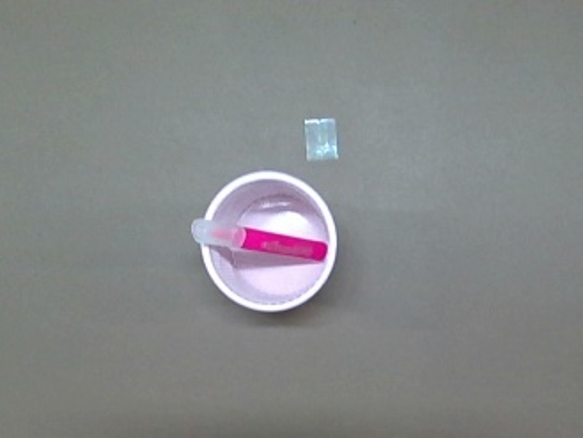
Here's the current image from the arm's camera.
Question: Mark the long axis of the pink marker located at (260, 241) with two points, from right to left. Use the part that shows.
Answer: (327, 251) and (191, 230)

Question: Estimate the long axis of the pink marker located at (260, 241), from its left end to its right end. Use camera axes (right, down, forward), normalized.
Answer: [0.69, 0.13, 0.71]

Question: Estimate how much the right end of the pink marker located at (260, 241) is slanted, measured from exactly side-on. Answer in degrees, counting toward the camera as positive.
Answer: -43

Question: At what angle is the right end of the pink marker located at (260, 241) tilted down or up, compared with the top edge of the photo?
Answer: down by 9°

